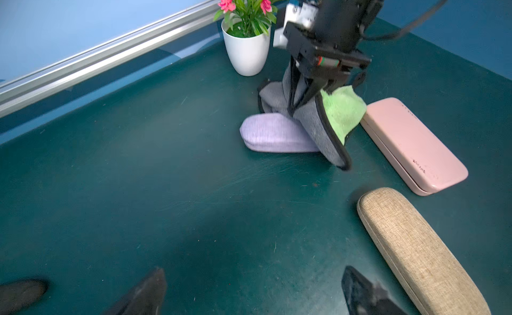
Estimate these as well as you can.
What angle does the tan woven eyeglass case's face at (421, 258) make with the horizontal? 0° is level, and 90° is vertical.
3 deg.
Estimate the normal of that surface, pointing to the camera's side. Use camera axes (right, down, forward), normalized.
(-0.09, -0.44, -0.89)
